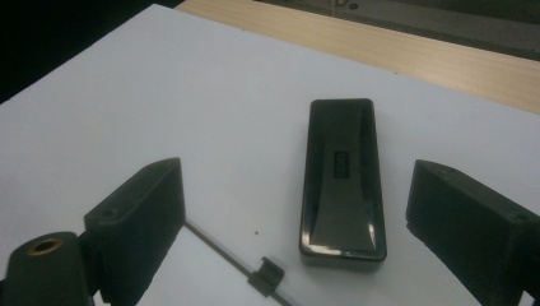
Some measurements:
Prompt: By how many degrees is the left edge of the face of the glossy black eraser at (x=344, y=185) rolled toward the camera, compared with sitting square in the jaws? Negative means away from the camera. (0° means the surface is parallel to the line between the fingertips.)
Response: -10

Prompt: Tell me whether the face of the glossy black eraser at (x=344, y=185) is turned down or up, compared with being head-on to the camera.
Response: up

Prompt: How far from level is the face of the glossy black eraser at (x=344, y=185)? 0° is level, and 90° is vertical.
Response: 1 degree

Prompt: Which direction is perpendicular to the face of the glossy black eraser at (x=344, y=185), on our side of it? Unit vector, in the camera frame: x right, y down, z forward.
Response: [-0.16, -0.57, -0.81]

